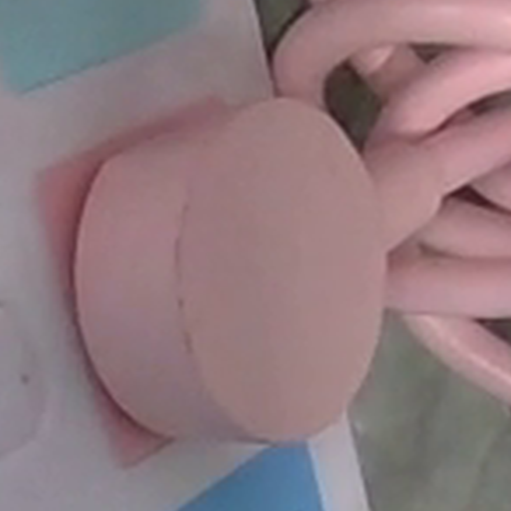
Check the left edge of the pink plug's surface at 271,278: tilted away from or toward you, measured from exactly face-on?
toward
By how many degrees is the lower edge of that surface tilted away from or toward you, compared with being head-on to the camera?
4° toward
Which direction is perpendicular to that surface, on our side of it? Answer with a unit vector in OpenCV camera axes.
[0.74, -0.06, -0.67]
